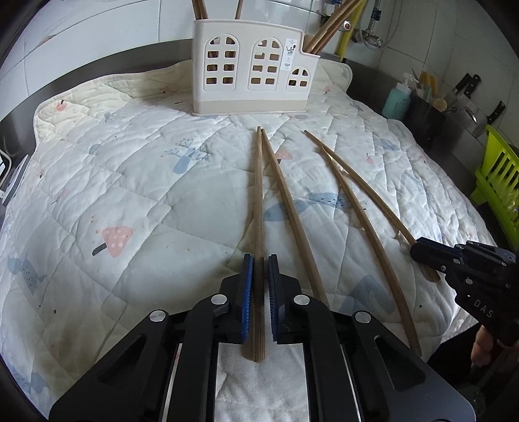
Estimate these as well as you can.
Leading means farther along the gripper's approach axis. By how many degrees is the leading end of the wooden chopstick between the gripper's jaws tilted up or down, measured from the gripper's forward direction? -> Up by 36 degrees
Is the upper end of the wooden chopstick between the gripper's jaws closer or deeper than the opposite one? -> Deeper
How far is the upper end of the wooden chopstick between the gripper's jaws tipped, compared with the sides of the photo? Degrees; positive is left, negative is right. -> 0
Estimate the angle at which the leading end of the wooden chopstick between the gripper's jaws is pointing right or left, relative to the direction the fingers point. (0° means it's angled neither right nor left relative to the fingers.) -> 0 degrees
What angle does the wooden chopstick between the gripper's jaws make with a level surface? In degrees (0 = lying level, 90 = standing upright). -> 1 degree
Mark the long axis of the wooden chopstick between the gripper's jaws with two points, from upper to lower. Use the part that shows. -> (259, 126) and (258, 362)
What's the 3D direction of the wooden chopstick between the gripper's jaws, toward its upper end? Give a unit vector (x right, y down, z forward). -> (0.00, -0.78, 0.63)
